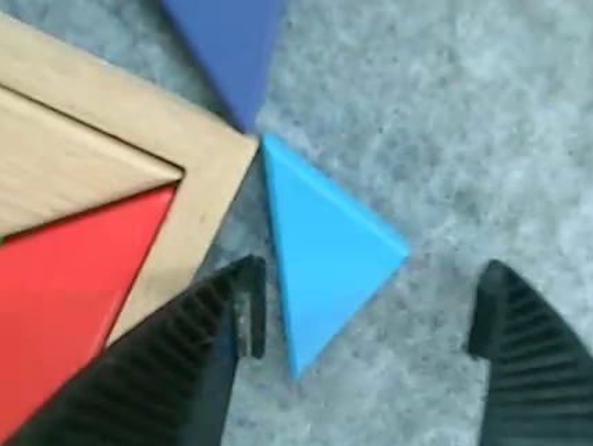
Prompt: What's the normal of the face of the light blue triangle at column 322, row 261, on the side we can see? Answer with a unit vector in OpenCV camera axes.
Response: (0.00, 0.31, -0.95)

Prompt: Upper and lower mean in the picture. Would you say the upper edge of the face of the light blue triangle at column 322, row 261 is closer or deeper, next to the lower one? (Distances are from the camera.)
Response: Closer

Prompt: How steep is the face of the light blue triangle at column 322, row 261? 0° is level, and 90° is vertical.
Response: 2 degrees

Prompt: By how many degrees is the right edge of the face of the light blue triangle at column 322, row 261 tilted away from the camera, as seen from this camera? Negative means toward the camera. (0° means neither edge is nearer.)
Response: 2

